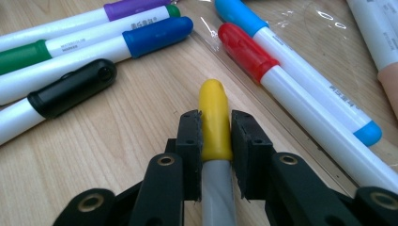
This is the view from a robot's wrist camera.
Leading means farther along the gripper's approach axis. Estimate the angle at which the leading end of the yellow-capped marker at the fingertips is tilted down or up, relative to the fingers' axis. up by 39 degrees
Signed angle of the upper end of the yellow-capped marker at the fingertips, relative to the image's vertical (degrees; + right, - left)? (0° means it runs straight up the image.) -5
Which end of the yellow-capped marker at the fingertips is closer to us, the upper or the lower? the lower end
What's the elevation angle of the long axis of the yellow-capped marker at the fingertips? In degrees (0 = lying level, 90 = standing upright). 6 degrees
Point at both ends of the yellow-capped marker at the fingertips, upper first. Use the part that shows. (211, 79) and (218, 161)
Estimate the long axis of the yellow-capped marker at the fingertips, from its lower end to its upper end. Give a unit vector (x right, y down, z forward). [-0.03, -0.84, 0.55]
